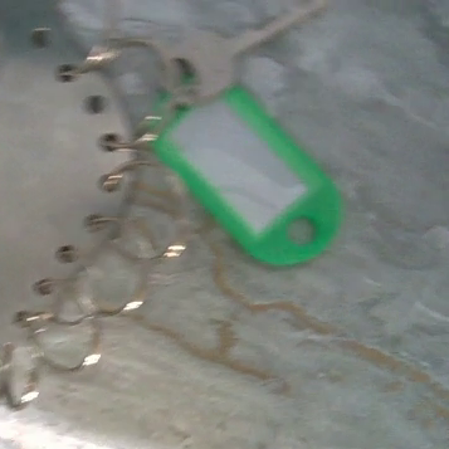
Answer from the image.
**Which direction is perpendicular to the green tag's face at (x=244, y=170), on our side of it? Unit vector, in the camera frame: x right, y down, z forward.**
(0.09, -0.01, -1.00)

